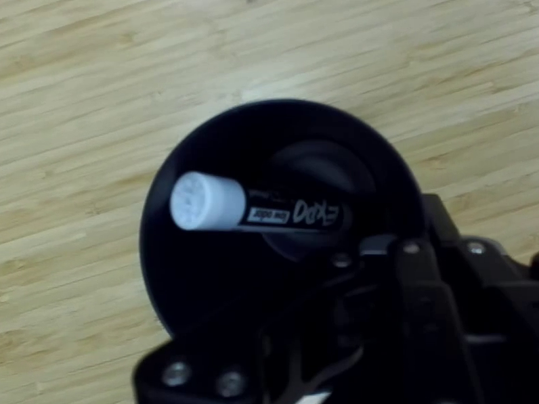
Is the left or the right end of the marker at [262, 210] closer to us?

Left

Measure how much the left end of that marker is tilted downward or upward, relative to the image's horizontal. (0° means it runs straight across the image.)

Up by 5 degrees

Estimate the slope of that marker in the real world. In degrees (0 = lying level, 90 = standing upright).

56 degrees

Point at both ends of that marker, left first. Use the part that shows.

[169, 202] and [351, 218]

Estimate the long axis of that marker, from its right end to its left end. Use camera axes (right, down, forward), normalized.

(-0.64, -0.07, -0.77)

